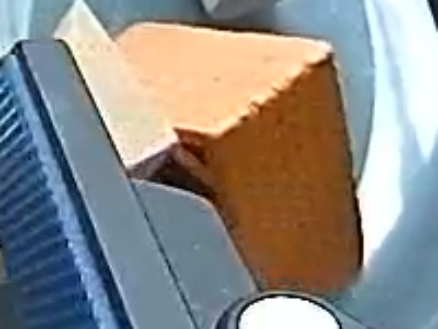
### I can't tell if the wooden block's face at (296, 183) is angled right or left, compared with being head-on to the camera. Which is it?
Right.

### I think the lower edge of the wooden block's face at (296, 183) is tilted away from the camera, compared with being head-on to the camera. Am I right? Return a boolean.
True

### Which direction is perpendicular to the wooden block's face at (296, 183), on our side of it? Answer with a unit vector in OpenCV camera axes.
[0.75, 0.16, -0.65]

